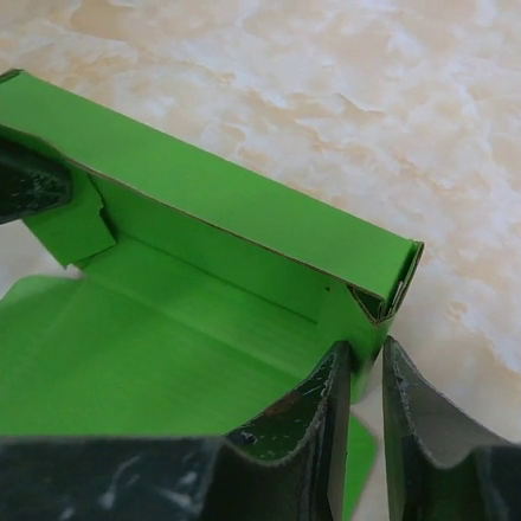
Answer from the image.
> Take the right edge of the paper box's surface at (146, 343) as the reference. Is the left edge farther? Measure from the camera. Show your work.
Normal (right, down, forward): (-0.13, -0.41, -0.91)
Result: yes
